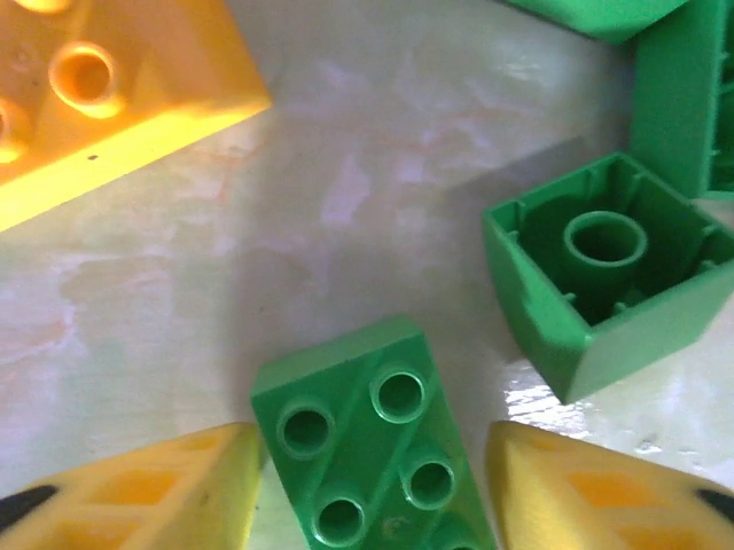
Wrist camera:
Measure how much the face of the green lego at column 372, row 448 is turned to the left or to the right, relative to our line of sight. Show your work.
Normal (right, down, forward): [0.09, 0.06, -0.99]
Result: 7° right
